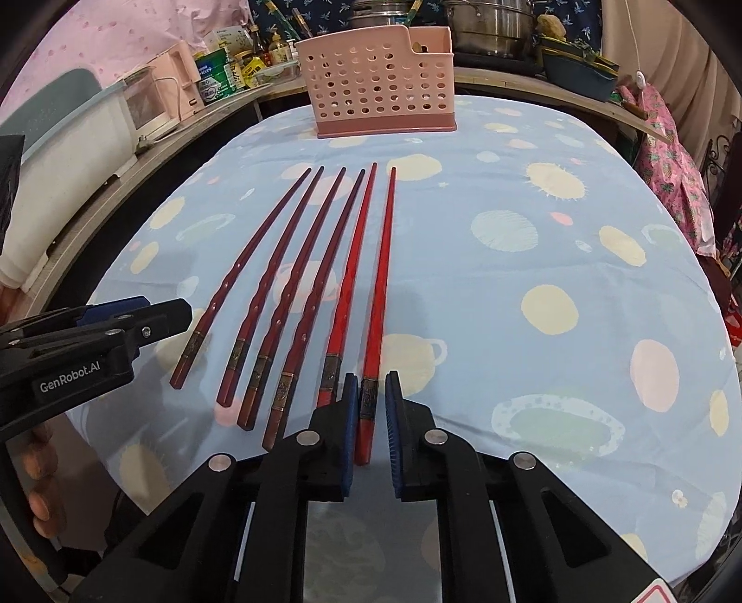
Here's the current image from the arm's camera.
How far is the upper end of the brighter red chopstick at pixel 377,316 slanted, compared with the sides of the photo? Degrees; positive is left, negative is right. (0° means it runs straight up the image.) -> -6
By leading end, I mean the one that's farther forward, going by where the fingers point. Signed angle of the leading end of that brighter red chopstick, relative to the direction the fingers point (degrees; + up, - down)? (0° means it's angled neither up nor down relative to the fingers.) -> 41
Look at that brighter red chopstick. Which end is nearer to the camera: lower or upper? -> the lower end
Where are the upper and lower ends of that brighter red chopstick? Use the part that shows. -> 393,167 and 360,465
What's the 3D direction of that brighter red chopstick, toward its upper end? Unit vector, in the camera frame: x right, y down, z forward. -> (0.11, -0.80, 0.59)
